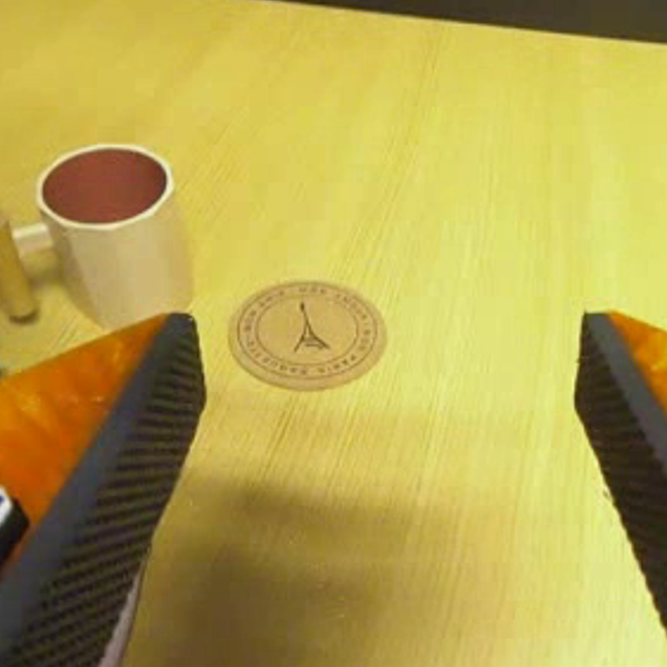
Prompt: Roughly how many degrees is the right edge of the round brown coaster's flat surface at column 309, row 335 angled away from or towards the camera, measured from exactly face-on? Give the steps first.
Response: Normal (right, down, forward): (-0.01, -0.62, -0.78)
Result: 2 degrees towards

